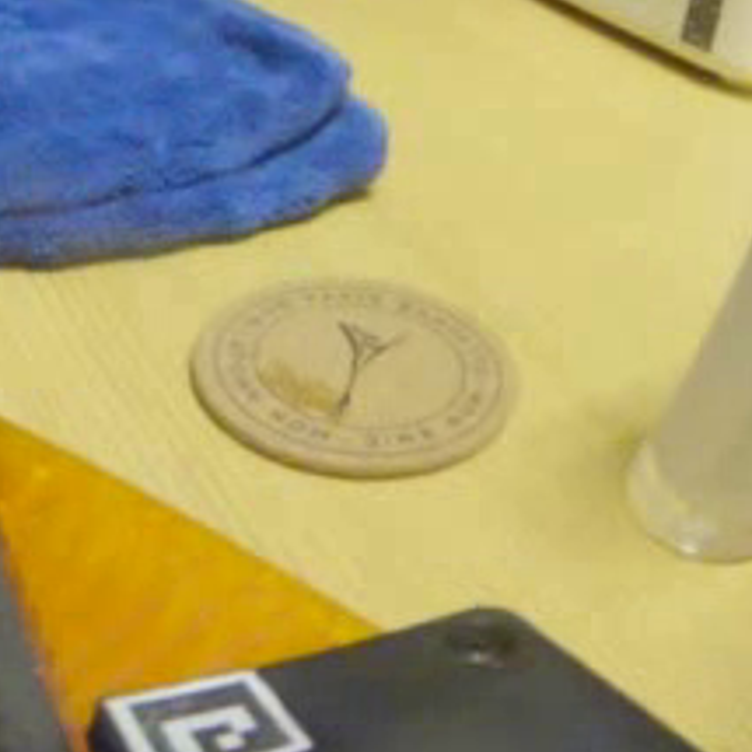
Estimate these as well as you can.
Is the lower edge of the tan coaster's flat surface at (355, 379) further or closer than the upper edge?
closer

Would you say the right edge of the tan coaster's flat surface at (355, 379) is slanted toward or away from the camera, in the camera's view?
away from the camera

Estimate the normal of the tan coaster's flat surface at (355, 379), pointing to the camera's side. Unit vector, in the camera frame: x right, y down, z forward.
x=0.24, y=-0.76, z=-0.61

